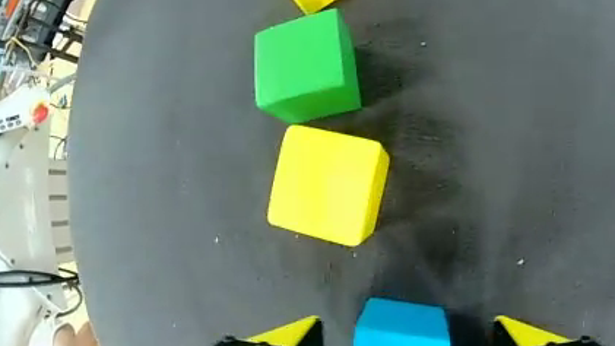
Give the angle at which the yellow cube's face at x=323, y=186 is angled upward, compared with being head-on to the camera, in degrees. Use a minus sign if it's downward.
0
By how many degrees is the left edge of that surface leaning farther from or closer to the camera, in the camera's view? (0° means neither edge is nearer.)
17 degrees farther.
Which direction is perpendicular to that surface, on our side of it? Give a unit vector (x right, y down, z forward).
(-0.34, -0.05, -0.94)
